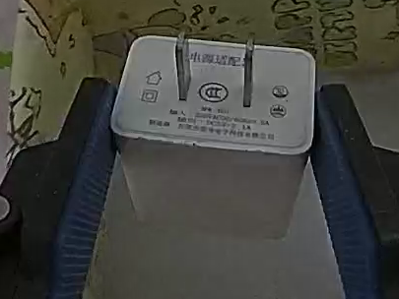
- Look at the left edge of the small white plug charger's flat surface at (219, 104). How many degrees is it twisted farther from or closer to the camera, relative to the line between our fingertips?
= 0 deg
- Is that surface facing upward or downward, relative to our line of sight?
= upward
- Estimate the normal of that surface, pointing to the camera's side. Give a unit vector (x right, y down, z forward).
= [0.01, -0.47, -0.88]
